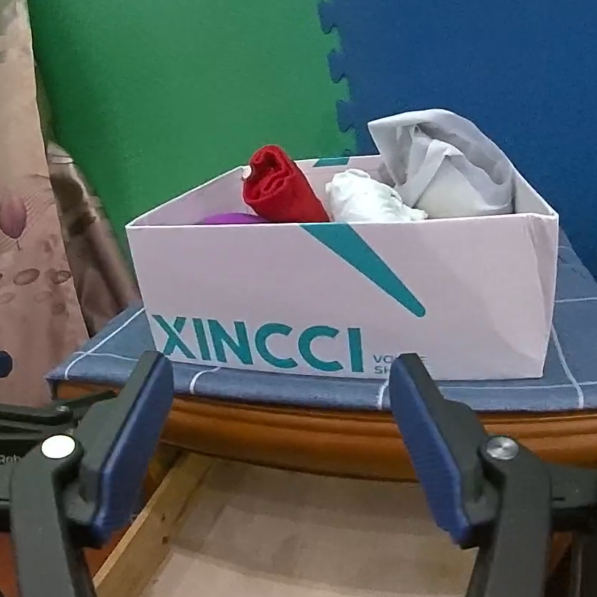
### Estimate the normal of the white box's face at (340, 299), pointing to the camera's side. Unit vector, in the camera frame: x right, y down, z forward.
[-0.29, 0.49, -0.82]

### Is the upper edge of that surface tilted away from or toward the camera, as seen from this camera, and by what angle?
30 degrees toward.

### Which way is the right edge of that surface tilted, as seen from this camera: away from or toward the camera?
Toward.

